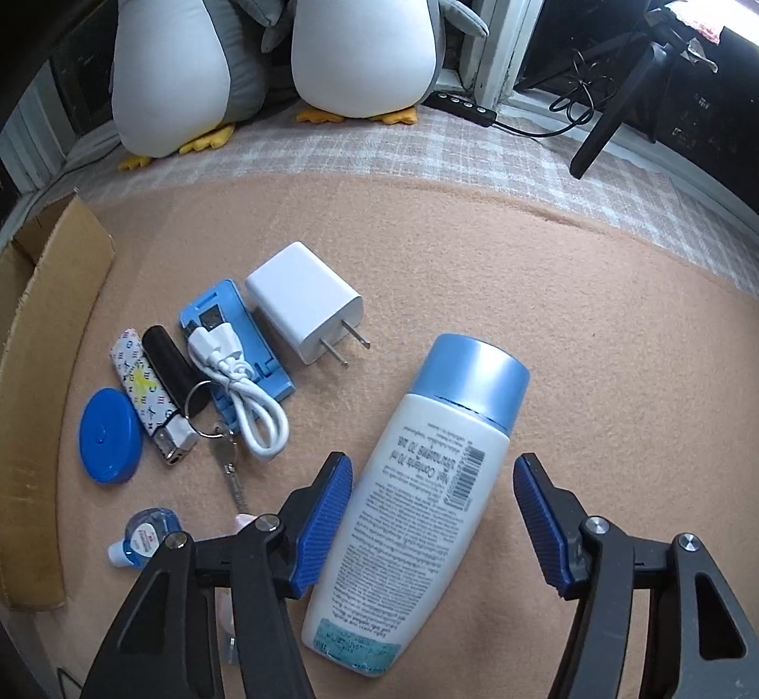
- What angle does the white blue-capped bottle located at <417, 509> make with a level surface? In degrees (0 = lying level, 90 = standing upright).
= 5 degrees
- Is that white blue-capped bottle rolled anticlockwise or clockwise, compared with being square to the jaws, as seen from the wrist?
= Clockwise
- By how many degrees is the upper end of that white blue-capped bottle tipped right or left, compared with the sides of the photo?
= Right by 24 degrees
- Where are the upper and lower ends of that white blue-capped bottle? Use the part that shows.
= <487, 343> and <341, 666>
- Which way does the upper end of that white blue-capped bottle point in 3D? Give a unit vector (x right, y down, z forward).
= [0.44, -0.86, 0.27]
